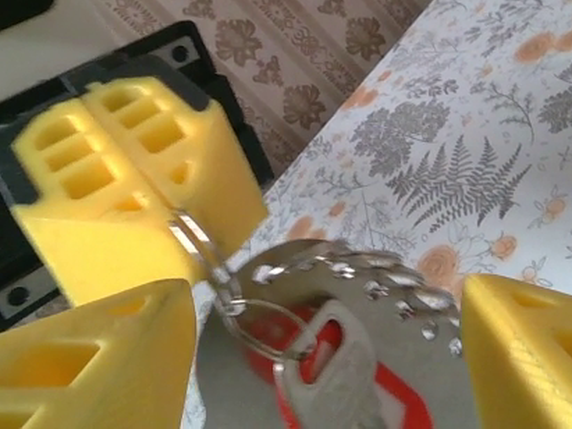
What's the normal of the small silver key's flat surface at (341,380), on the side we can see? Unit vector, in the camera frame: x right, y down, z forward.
[0.47, -0.08, -0.88]
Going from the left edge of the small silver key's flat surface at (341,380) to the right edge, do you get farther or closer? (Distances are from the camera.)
Farther
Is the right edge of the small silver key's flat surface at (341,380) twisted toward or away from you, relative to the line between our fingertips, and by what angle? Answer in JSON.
{"direction": "away", "degrees": 32}
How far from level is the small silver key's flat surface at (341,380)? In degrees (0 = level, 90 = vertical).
85°
